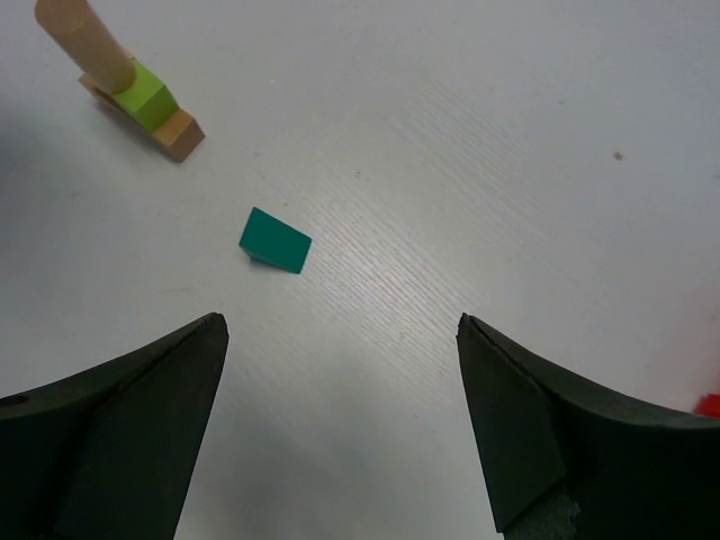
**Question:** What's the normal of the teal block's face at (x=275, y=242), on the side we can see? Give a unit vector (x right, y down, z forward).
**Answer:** x=0.71, y=0.08, z=-0.70

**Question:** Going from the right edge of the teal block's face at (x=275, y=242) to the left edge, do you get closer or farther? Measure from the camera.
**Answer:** Closer

